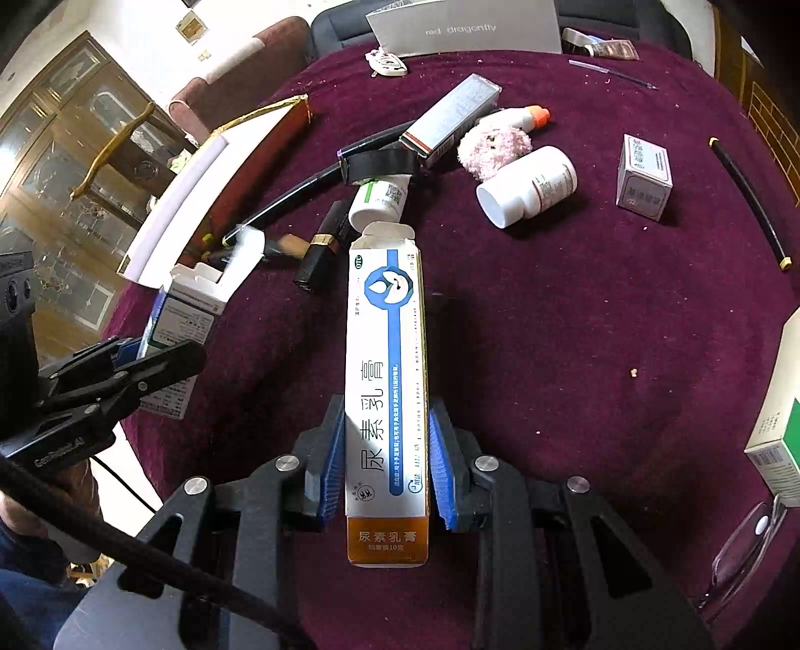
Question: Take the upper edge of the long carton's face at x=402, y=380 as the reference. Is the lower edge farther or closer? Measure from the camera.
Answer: closer

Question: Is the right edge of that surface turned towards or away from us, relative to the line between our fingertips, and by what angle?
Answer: towards by 1 deg

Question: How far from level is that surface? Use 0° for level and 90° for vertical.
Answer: 20 deg

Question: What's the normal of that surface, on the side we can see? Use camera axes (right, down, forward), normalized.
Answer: x=0.03, y=-0.36, z=-0.93

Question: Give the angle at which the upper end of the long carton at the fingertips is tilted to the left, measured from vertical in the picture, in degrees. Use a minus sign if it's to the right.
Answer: 0

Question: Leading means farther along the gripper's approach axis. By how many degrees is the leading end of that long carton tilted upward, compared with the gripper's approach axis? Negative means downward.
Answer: 55

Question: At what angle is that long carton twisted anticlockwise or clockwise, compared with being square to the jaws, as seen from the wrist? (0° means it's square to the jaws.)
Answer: 0 deg

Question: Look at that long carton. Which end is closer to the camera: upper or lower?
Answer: lower

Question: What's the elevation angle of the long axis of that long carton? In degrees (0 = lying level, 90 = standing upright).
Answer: 3 deg

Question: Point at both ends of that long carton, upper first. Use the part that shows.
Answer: x=385, y=221 and x=385, y=568

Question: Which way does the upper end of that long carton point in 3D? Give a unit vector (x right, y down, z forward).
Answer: x=-0.02, y=-0.93, z=0.36

